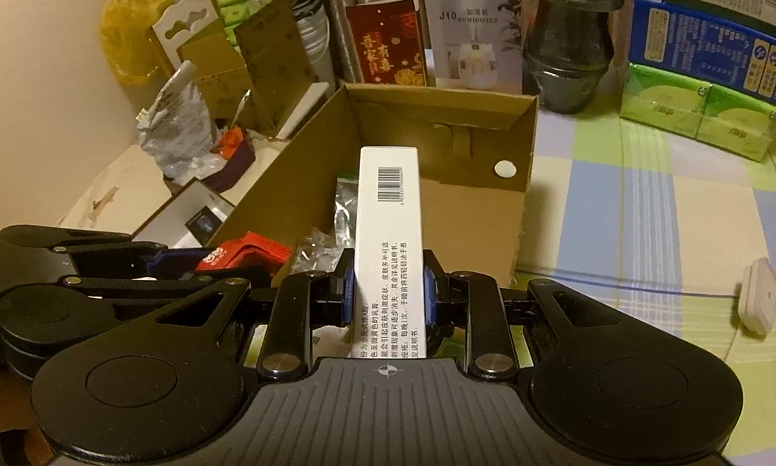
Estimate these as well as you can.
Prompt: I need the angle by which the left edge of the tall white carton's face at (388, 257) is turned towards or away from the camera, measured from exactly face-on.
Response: 0 deg.

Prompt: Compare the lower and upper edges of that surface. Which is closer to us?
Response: The lower edge.

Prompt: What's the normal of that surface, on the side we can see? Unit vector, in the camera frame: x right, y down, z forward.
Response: [0.00, -0.43, -0.90]

